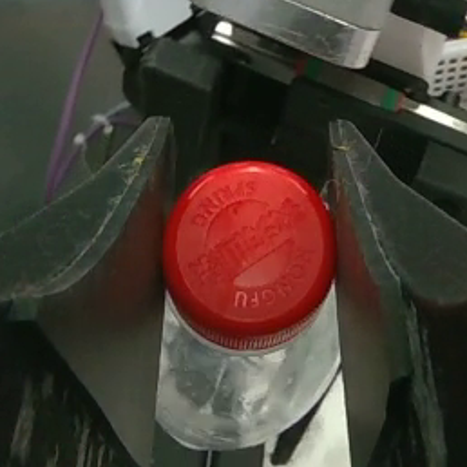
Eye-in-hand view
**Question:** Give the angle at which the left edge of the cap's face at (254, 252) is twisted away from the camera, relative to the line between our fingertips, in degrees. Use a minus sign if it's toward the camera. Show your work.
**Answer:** Normal (right, down, forward): [-0.06, -0.32, -0.95]
Line between the fingertips: [1.00, 0.00, -0.07]
Result: -1

